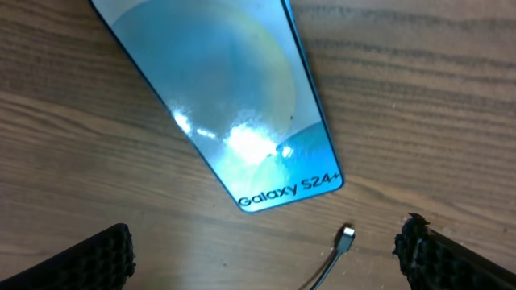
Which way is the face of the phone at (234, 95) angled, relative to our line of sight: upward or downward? Down.
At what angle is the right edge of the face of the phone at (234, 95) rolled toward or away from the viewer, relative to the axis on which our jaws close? 1 degree toward.
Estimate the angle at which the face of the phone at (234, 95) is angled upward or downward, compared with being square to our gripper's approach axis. 12 degrees down.
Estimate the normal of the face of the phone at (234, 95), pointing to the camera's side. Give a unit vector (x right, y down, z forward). (-0.02, 0.62, -0.79)
